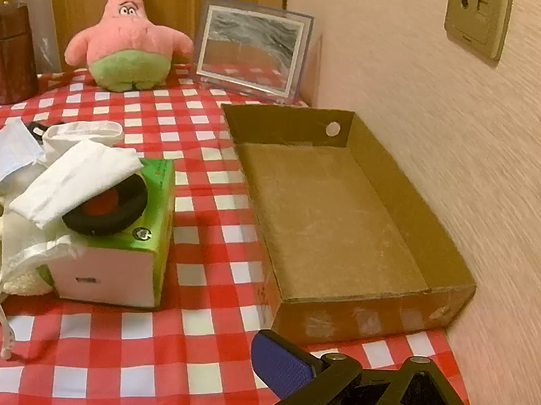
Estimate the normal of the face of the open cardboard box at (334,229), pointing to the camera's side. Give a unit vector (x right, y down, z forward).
x=0.17, y=-0.77, z=-0.61
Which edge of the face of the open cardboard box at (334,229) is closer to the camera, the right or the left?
Left.
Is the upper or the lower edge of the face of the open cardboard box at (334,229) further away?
Upper.
